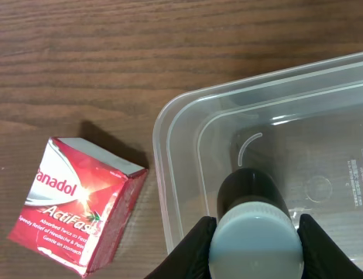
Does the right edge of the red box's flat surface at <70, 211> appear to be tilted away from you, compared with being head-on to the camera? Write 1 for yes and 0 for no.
0

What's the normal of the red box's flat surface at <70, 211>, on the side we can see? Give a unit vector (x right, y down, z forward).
[-0.29, -0.03, -0.96]

